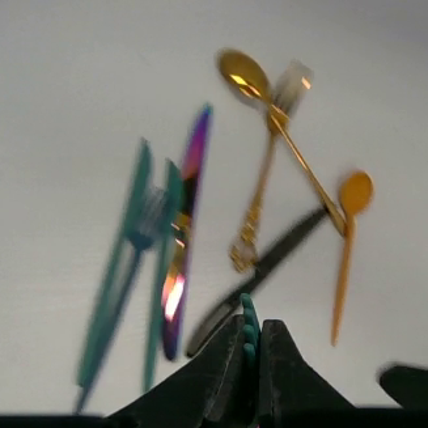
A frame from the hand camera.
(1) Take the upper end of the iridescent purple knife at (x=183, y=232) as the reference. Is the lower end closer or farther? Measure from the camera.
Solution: Closer.
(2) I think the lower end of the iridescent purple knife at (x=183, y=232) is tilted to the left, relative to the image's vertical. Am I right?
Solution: Yes.
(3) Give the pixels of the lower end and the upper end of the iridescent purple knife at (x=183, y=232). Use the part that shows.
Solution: (x=165, y=359) and (x=203, y=103)
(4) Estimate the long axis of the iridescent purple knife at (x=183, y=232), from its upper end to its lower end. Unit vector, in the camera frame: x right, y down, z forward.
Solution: [-0.13, 0.94, -0.30]
